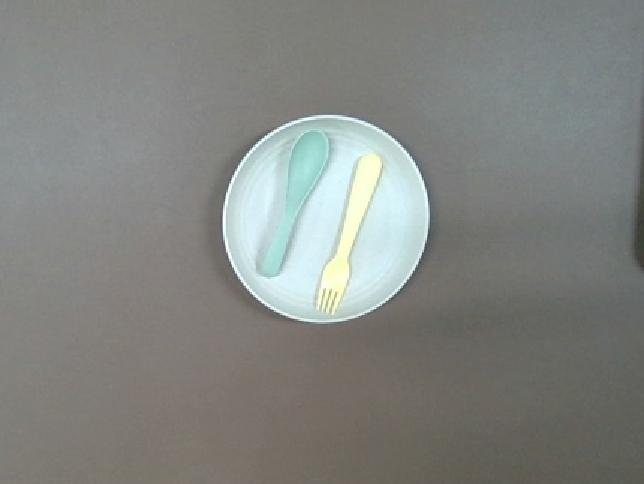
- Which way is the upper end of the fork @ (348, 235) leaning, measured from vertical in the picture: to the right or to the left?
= To the right.
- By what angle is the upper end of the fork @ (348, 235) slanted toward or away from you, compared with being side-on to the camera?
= Toward me by 2°.
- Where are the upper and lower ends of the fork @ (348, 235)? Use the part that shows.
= (373, 153) and (324, 313)
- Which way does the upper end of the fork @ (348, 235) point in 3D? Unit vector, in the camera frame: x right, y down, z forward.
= (0.28, -0.96, -0.06)
